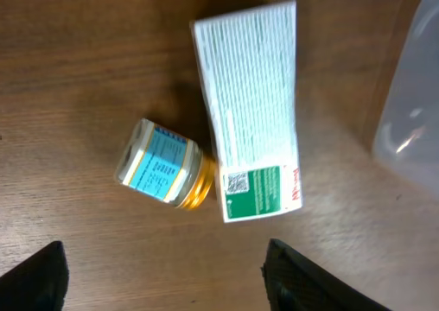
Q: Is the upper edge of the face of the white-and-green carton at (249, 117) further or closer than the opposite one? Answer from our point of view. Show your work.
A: Normal (right, down, forward): (0.14, 0.35, -0.93)
Result: closer
